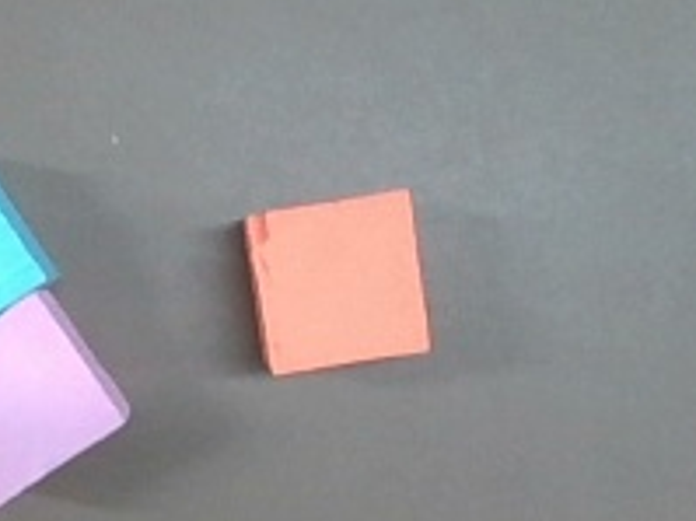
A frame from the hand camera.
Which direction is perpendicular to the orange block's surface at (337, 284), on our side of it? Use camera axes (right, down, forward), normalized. (0.08, -0.02, -1.00)
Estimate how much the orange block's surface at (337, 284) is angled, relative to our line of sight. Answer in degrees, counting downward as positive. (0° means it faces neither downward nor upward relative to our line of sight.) 0
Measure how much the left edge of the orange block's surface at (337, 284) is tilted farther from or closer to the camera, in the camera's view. Closer by 4°.
